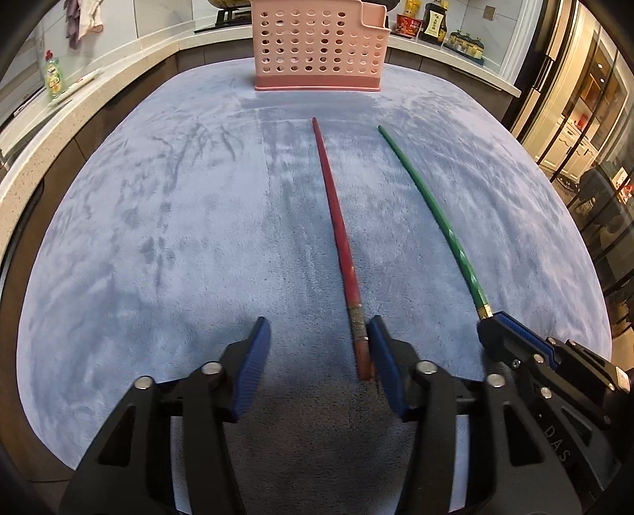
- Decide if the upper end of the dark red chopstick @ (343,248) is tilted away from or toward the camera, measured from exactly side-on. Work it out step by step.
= Ends: upper (314,117); lower (367,380)
Axis, lower to upper (right, down, forward): [-0.11, -0.86, 0.50]
Result: away from the camera
